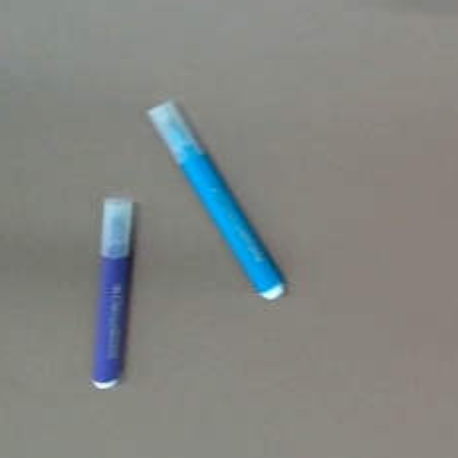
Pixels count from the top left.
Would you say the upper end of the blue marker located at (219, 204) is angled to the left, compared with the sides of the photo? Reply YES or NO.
YES
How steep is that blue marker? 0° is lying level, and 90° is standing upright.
1°
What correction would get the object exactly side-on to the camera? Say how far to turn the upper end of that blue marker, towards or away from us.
turn it away from us by 2°
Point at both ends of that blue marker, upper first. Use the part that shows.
(158, 105) and (277, 297)
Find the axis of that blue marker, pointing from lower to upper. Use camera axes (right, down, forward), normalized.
x=-0.50, y=-0.86, z=-0.07
